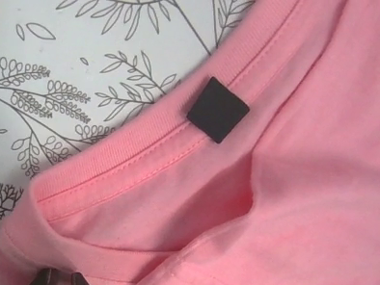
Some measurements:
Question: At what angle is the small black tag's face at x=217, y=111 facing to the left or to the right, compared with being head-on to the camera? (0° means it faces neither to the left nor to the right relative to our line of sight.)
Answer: Right by 30 degrees.

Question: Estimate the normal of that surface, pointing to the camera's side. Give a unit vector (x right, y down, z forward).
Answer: [0.44, 0.25, -0.86]

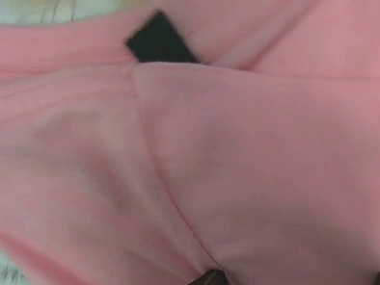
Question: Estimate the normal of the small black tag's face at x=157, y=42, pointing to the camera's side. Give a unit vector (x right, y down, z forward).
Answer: [-0.26, 0.17, -0.95]

